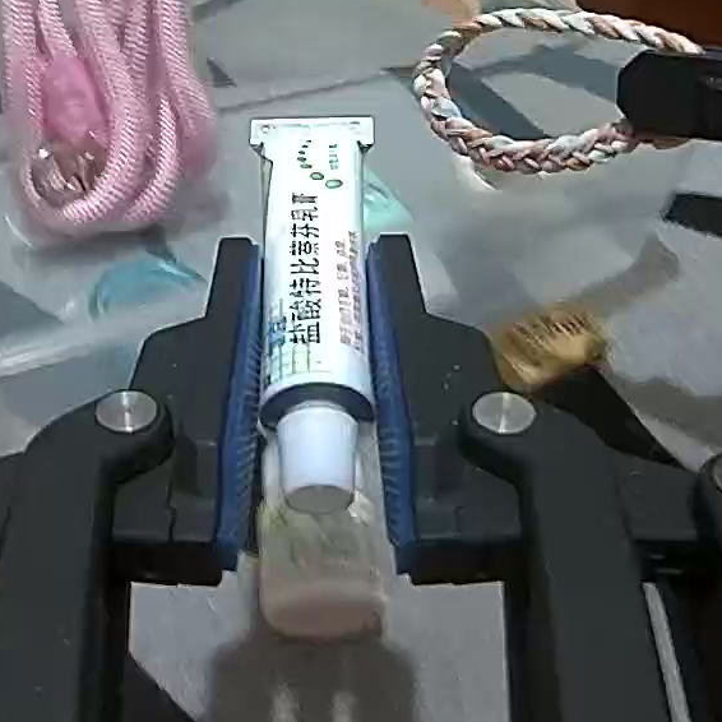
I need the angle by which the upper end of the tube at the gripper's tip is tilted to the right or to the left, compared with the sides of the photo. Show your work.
Ends: upper (310, 118); lower (319, 513)
Result: 1° left
